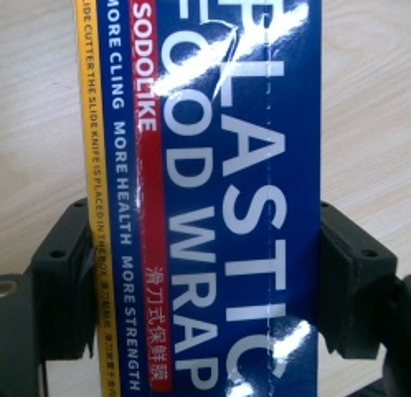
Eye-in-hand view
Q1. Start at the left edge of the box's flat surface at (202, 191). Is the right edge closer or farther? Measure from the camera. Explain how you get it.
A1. Normal (right, down, forward): (0.16, 0.12, -0.98)
Result: farther

